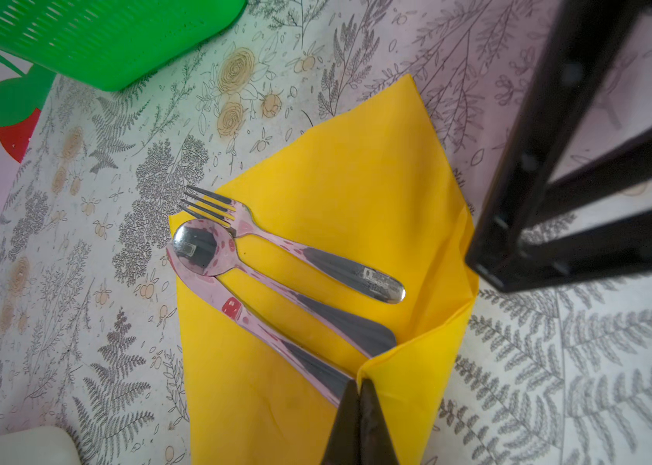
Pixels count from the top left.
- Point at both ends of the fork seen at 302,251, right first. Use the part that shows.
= 402,300 and 183,192
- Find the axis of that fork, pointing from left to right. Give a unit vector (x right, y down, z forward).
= [0.78, 0.32, -0.54]
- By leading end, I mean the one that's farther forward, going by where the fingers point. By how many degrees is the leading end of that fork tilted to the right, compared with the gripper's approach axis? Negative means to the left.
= -58
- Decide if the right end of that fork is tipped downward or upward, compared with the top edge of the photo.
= down
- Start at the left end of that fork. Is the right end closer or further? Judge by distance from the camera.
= closer
